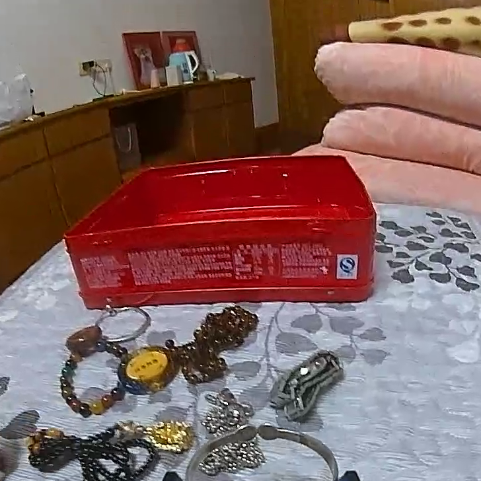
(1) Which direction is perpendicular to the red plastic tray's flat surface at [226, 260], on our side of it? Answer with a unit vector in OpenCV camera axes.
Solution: x=-0.12, y=0.38, z=-0.92
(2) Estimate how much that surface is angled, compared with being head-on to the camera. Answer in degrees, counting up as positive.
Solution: -26
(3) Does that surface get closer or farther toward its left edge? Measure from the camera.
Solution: farther
